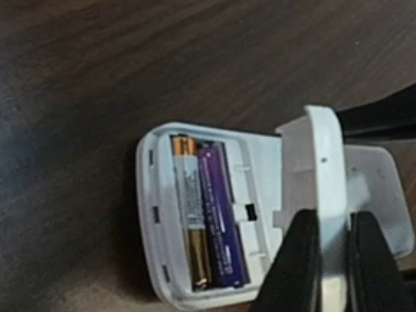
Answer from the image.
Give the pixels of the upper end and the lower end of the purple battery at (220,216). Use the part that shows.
(208,145) and (233,287)
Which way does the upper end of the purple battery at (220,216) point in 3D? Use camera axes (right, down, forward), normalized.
[-0.13, -0.97, 0.18]
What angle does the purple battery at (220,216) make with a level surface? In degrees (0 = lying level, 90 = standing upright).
2°
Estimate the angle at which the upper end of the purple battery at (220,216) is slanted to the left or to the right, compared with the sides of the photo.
10° left
